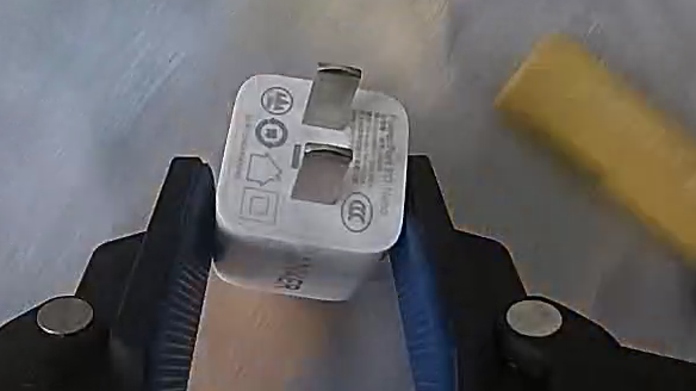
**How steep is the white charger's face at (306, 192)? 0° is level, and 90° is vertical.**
8°

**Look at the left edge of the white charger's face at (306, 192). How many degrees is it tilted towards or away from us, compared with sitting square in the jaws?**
towards by 1°

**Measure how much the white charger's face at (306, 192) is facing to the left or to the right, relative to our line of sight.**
right by 3°

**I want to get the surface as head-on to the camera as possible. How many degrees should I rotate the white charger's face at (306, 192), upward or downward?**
turn it down by 19°

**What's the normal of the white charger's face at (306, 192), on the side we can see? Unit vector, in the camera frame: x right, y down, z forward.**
x=0.10, y=-0.32, z=-0.94

